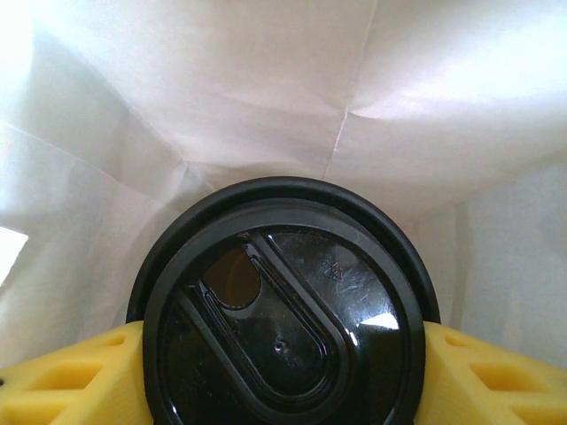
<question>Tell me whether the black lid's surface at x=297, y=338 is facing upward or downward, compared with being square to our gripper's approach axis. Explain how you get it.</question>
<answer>Normal (right, down, forward): (-0.02, -0.10, -0.99)
Fingers: (0.00, -0.43, 0.90)
Result: upward</answer>
